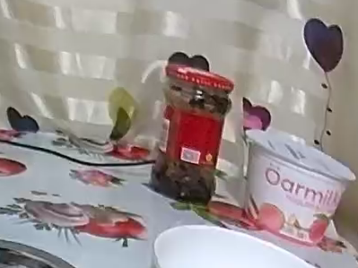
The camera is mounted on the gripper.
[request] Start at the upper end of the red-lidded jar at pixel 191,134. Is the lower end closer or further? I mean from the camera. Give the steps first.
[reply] Ends: lower 177,200; upper 204,69
Axis, upper to lower (right, down, forward): (-0.24, 0.95, 0.21)
Result: further
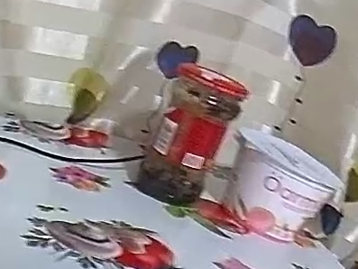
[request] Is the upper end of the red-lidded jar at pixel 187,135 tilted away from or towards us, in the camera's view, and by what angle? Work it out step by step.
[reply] Ends: upper 214,70; lower 161,201
Axis, lower to upper (right, down, forward): (0.35, -0.91, -0.22)
Result: 13 deg towards
